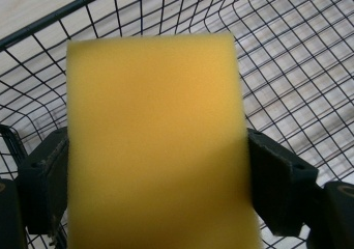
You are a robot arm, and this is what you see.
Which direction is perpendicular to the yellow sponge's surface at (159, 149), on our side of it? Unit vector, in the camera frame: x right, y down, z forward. [0.19, -0.12, -0.98]
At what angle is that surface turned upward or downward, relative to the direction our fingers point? upward by 24 degrees
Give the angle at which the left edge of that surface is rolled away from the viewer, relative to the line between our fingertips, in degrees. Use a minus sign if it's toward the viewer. 0
